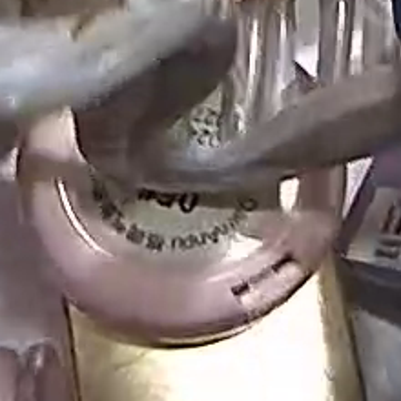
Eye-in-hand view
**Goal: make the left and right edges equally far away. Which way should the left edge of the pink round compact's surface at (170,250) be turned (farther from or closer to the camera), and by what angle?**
Turn it farther from the camera by 1°

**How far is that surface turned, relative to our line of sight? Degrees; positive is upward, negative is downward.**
0

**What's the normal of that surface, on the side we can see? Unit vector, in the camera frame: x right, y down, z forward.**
[0.04, -0.04, -1.00]

